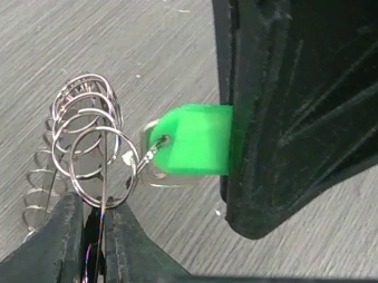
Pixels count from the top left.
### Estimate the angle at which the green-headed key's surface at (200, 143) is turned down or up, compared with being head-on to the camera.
Down by 31 degrees

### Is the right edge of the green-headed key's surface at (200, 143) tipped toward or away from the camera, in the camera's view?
Away from the camera

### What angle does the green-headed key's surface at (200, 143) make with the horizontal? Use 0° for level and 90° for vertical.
64 degrees

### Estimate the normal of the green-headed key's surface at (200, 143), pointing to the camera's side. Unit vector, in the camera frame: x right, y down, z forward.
x=0.32, y=0.48, z=-0.82

